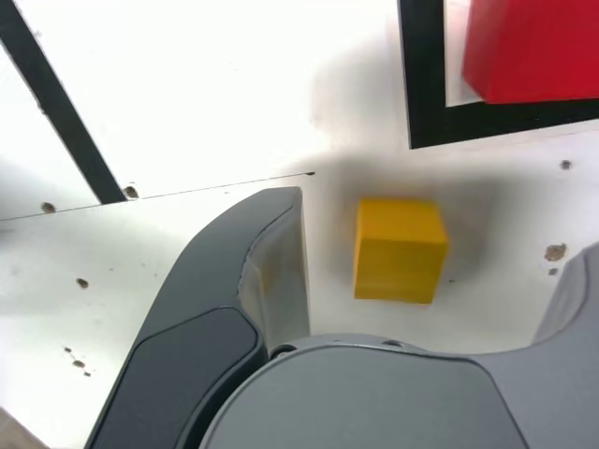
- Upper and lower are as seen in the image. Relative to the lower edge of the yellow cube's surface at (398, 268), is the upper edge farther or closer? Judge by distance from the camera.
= Closer
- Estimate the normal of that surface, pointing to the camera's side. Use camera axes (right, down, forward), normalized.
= [-0.14, 0.52, -0.84]
